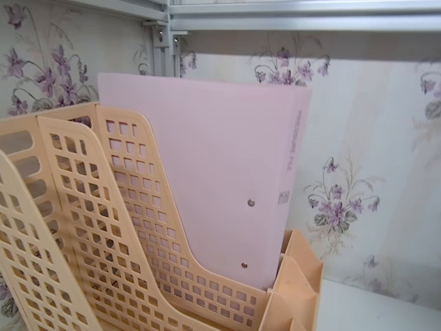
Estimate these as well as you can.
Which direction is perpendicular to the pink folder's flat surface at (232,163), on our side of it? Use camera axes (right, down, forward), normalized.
(-0.39, 0.32, -0.86)
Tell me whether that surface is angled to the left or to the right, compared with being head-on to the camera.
Left.
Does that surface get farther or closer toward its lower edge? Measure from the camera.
Farther.
